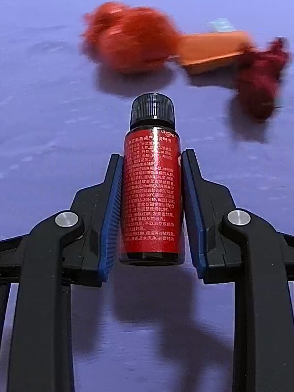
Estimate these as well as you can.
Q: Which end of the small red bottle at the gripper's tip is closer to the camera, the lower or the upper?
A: Lower
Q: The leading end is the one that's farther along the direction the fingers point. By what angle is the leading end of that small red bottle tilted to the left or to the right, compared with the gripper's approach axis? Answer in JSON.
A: {"direction": "right", "degrees": 1}
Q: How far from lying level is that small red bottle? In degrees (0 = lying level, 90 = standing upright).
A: 3°
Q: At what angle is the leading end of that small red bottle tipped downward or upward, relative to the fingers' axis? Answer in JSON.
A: {"direction": "up", "degrees": 34}
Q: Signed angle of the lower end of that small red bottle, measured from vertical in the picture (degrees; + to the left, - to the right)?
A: 1
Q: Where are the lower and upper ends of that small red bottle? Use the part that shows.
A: <150, 265> and <152, 93>
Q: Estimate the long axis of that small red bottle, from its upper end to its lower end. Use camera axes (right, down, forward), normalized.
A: x=-0.02, y=0.94, z=-0.34
